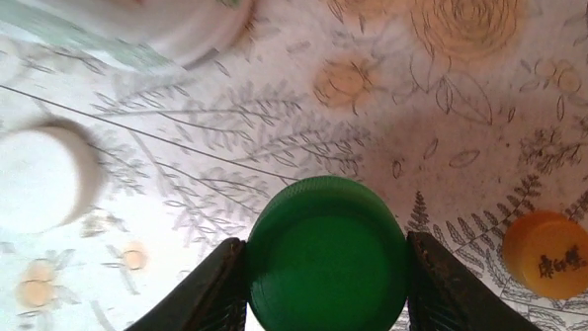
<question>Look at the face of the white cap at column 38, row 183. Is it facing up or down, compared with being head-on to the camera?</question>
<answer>Down.</answer>
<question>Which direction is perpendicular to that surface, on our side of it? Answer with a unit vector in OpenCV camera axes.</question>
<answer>[-0.04, 0.11, -0.99]</answer>
